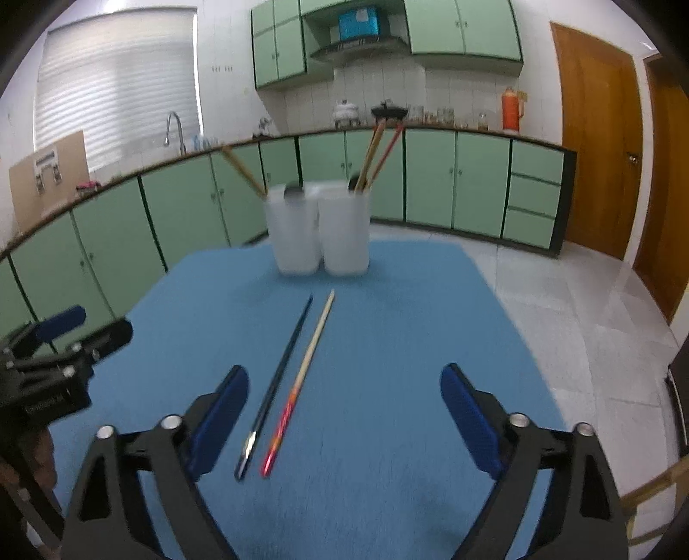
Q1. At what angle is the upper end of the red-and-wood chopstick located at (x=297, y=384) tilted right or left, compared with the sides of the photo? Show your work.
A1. Ends: upper (x=334, y=290); lower (x=263, y=477)
Result: 21° right

